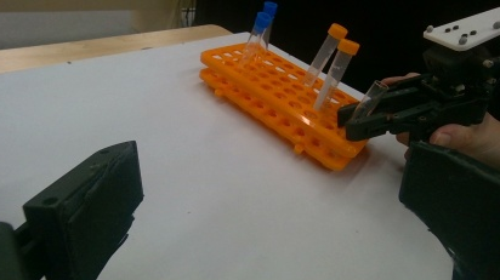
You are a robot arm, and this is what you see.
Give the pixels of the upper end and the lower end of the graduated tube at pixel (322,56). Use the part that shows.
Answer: (341,26) and (305,84)
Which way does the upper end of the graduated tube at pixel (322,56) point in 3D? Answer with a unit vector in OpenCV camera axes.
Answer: x=0.34, y=-0.67, z=-0.66
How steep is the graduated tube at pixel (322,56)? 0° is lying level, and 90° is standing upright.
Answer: 83 degrees
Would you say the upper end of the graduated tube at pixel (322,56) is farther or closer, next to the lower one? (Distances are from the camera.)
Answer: Closer
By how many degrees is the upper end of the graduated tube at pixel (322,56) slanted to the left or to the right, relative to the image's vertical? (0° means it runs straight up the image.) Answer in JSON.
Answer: {"direction": "right", "degrees": 31}
